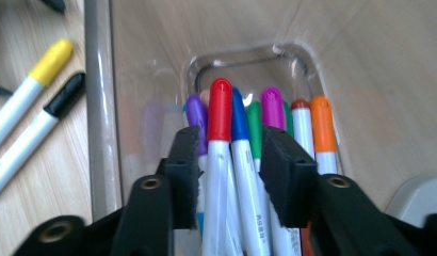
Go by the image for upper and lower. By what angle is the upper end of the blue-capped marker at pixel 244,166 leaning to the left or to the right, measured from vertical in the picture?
to the left by 8°

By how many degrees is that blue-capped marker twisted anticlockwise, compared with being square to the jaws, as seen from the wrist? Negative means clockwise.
7

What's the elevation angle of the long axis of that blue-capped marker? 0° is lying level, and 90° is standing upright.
4°

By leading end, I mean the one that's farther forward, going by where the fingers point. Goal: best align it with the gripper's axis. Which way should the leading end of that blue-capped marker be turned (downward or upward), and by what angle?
turn it downward by 57°

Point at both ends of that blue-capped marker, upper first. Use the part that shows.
233,87 and 256,255

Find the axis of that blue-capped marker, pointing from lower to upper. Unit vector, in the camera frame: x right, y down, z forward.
x=-0.11, y=-0.96, z=0.26

